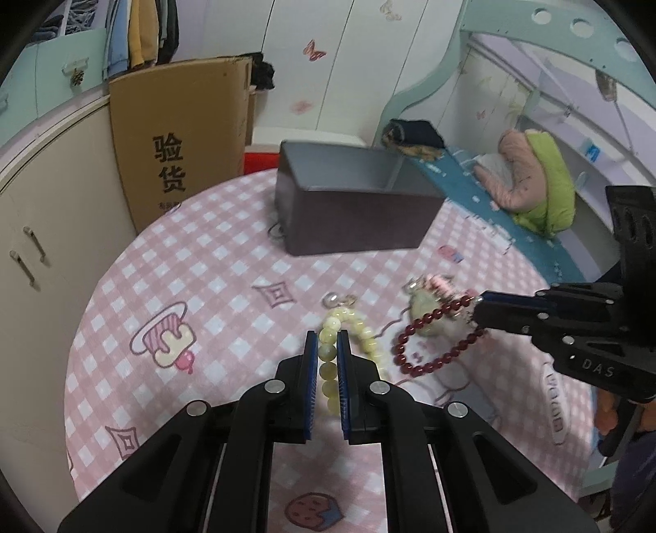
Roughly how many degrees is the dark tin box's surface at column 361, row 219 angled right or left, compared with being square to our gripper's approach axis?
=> Right by 20 degrees.
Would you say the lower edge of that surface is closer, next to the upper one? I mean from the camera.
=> Nope.
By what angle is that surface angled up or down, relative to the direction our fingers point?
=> Down by 38 degrees.
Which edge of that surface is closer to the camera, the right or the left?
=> The left edge.
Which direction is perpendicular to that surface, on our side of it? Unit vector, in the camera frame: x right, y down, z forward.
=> [0.28, 0.75, -0.60]
